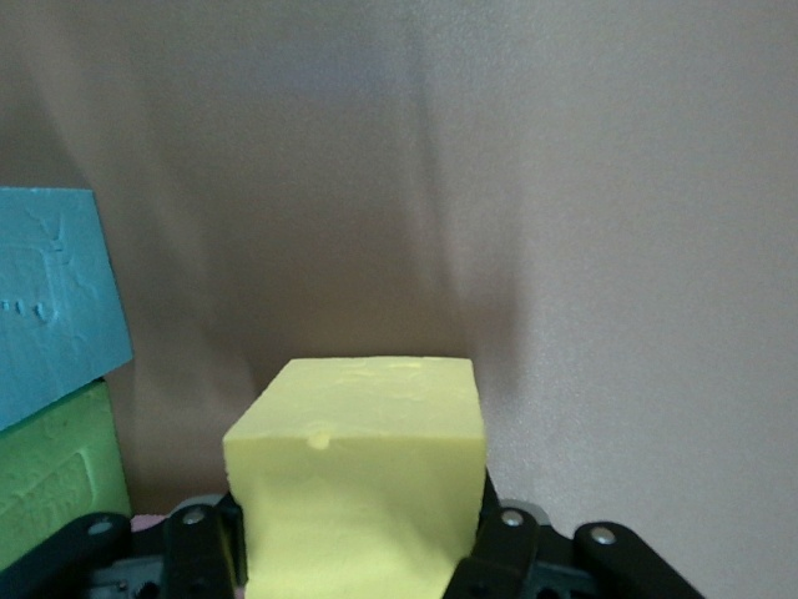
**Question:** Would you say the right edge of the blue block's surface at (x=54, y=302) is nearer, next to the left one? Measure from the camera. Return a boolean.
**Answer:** false

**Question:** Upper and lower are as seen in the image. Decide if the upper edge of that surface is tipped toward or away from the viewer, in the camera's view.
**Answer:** away

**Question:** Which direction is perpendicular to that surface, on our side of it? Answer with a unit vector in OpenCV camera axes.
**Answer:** [0.99, -0.12, -0.11]

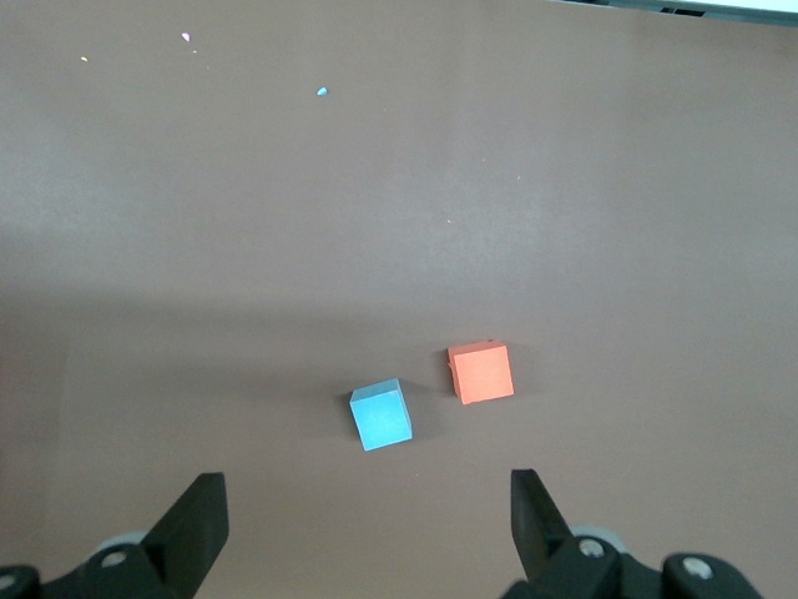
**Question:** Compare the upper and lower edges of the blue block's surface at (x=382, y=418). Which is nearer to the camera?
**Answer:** upper

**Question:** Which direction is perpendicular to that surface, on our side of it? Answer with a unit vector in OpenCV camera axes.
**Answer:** [0.01, 0.07, -1.00]

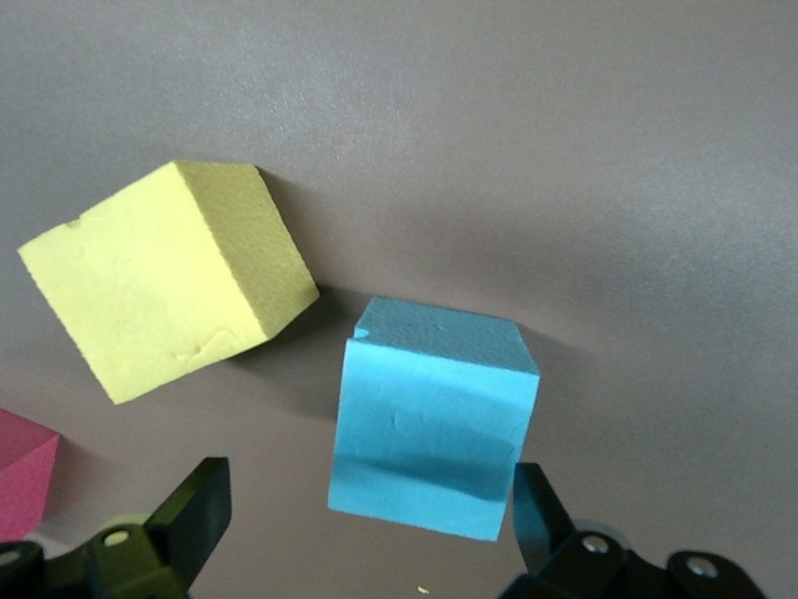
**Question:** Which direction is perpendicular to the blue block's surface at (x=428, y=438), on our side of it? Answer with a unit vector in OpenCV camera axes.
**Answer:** [-0.10, 0.23, -0.97]

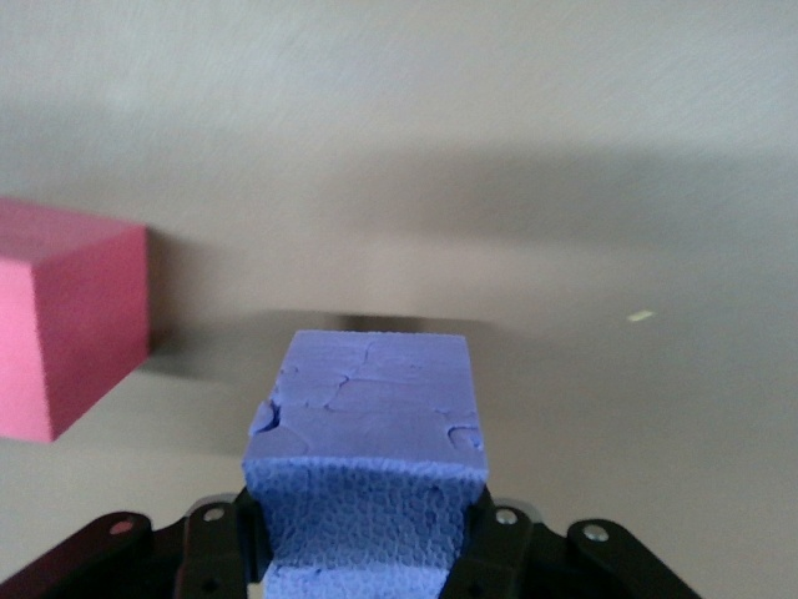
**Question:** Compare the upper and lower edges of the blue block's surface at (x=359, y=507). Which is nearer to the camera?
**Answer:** upper

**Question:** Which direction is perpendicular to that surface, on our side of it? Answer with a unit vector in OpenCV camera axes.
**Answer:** [-0.03, 0.37, -0.93]

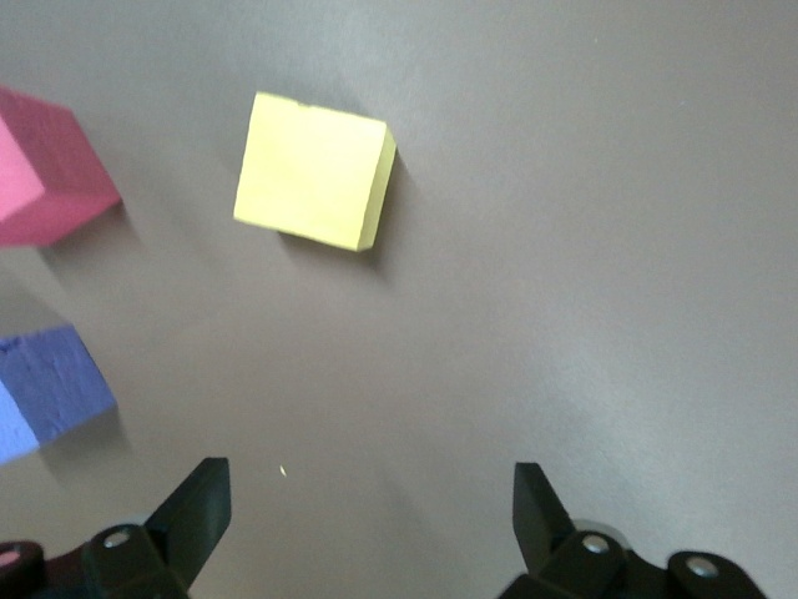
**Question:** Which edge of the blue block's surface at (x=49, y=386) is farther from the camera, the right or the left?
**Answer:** right

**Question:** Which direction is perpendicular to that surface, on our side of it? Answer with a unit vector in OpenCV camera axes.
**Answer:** [0.89, -0.42, -0.15]

